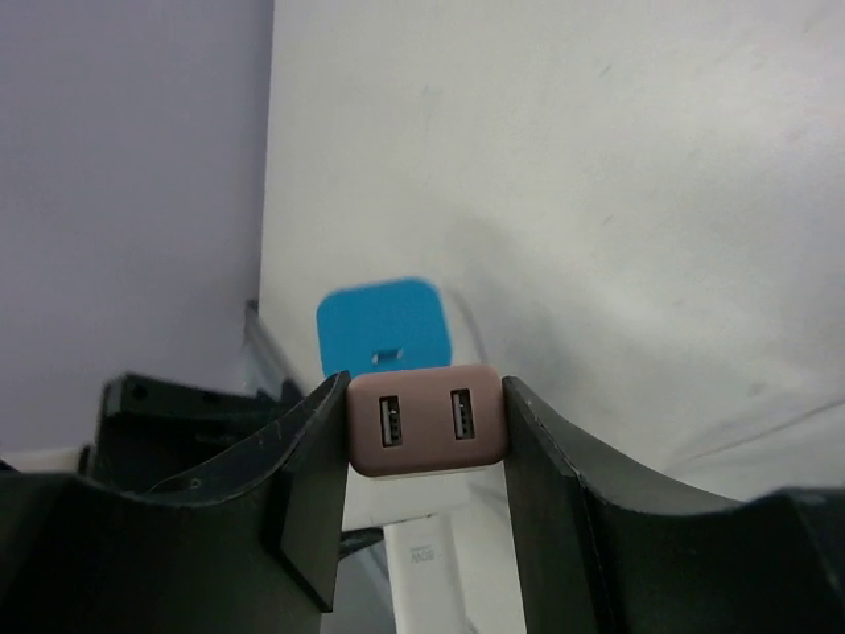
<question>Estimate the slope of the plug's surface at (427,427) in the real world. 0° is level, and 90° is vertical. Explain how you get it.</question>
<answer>Normal (right, down, forward): x=0.01, y=-0.26, z=-0.97
Up: x=-0.84, y=0.08, z=-0.54
Result: 60 degrees.</answer>
